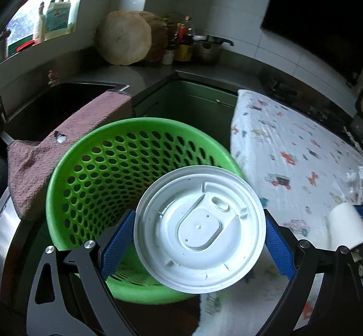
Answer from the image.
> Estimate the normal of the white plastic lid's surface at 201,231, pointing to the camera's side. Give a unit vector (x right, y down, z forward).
(-0.18, -0.54, -0.82)
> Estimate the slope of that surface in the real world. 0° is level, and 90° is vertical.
19°
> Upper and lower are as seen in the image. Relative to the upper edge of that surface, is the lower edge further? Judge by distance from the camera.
no
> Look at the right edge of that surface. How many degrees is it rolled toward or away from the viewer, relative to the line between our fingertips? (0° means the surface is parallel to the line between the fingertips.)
6° toward
